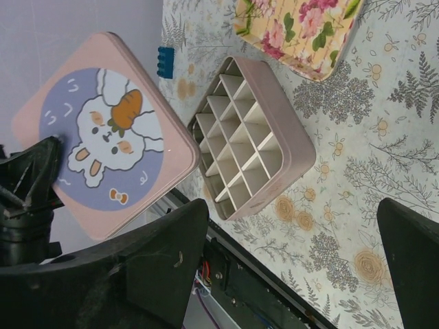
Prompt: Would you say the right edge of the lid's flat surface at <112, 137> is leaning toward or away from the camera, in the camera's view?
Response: toward

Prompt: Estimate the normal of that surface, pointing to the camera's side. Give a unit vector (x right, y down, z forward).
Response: x=-0.42, y=0.14, z=-0.90

